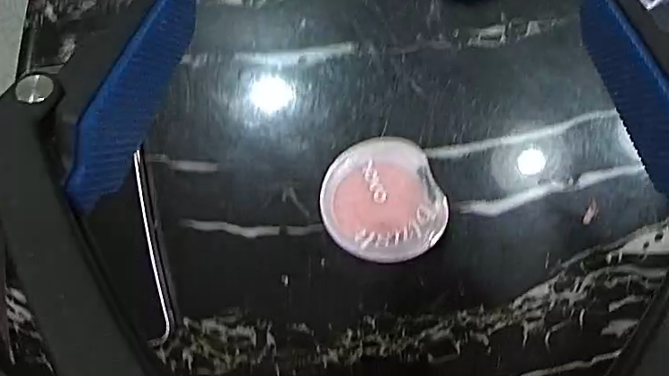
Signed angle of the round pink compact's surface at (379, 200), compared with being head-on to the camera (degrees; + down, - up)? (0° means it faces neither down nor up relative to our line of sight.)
-3
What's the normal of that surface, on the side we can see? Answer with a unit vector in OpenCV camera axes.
[-0.09, -0.07, -0.99]
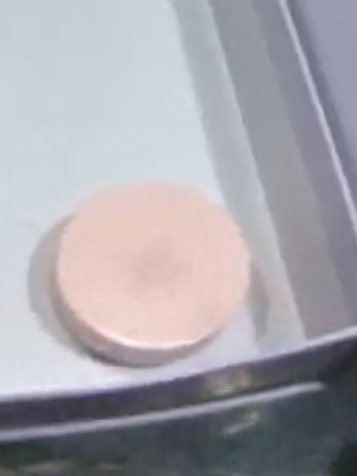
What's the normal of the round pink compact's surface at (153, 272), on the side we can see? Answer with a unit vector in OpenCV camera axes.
[0.13, -0.36, -0.92]
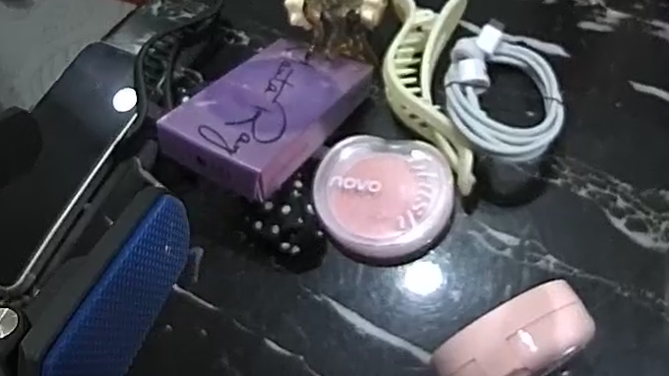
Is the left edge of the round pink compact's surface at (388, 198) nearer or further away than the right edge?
Further away
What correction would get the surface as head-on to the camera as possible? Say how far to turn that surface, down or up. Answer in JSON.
{"turn": "down", "degrees": 30}
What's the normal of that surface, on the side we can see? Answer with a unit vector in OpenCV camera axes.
[-0.21, -0.52, -0.83]
